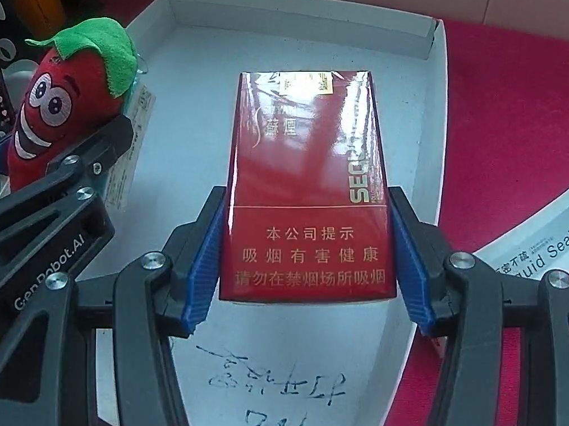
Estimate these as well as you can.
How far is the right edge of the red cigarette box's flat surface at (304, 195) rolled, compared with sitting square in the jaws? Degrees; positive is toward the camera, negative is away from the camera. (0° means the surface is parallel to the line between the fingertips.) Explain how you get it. Normal (right, down, forward): (-0.06, -0.27, -0.96)
Line between the fingertips: (1.00, 0.01, -0.06)
Result: 1
